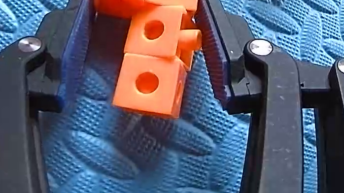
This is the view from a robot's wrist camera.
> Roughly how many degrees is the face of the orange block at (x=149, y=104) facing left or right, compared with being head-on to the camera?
left by 5°
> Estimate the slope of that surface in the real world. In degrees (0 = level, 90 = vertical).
15°
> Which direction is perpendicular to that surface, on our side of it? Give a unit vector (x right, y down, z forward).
[-0.02, 0.01, -1.00]
